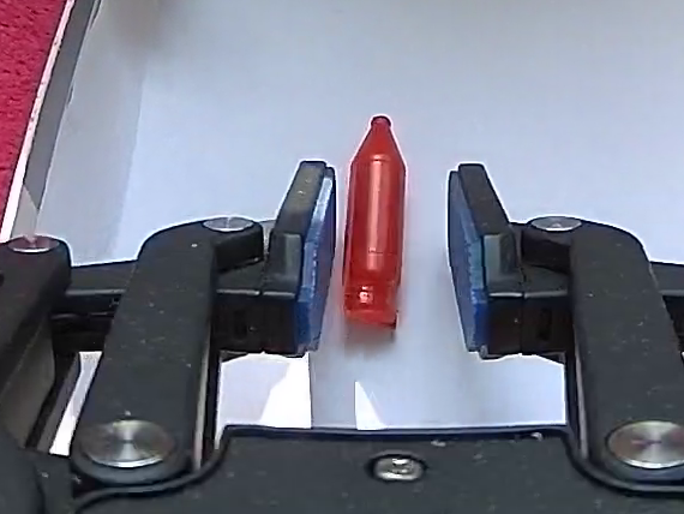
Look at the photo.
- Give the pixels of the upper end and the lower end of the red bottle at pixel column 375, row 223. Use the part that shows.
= column 381, row 115 and column 368, row 330
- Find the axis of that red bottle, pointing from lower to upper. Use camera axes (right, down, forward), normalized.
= [0.07, -0.92, 0.39]
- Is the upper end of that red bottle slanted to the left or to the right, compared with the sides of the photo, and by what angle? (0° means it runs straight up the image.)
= To the right by 4°
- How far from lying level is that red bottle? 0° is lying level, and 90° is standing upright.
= 3°
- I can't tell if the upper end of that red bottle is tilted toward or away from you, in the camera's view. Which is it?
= Away from me
